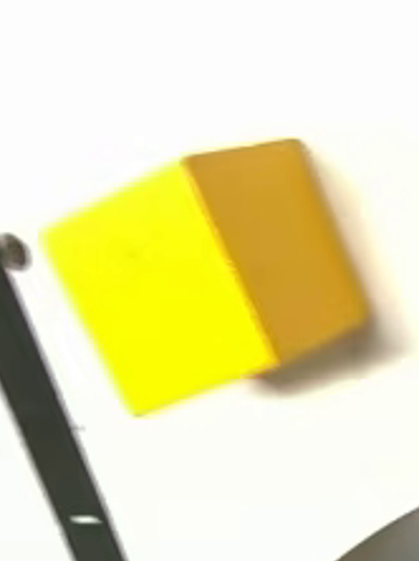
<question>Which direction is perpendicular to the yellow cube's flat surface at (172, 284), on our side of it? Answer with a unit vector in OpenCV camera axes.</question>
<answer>[-0.57, 0.21, -0.79]</answer>
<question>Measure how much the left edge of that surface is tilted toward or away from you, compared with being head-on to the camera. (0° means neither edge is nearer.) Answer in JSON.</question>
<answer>{"direction": "away", "degrees": 38}</answer>
